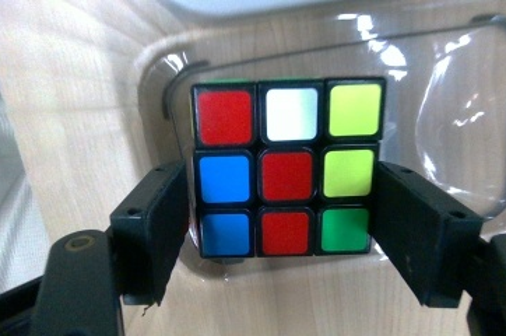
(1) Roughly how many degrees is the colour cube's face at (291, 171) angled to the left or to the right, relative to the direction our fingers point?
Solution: 2° to the right
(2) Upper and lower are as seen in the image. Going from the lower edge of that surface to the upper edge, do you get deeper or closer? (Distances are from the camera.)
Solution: closer
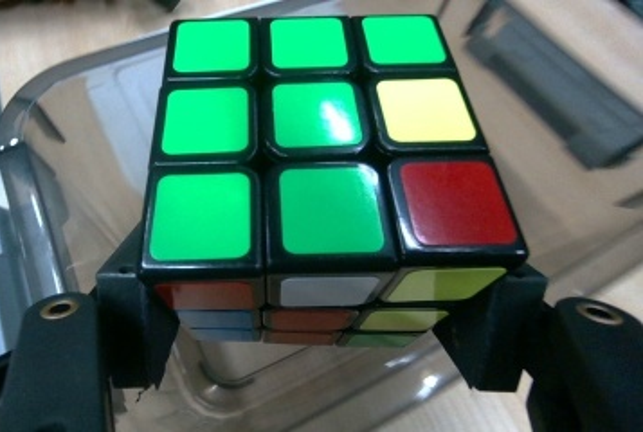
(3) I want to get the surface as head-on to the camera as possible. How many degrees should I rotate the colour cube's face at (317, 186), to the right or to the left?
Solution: turn it 7° to the left
